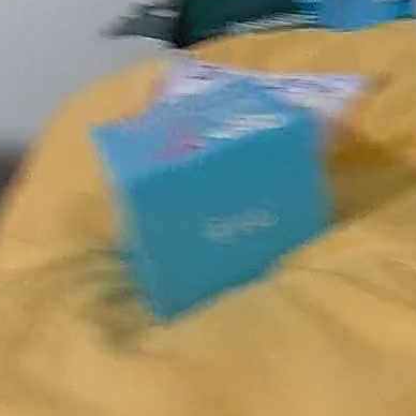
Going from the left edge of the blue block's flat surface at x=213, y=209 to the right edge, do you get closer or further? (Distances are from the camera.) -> Further
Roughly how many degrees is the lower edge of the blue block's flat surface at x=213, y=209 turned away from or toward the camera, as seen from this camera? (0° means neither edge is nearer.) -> Away from the camera by 9°
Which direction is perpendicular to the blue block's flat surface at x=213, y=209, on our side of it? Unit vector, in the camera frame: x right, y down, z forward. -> x=0.21, y=0.15, z=-0.97
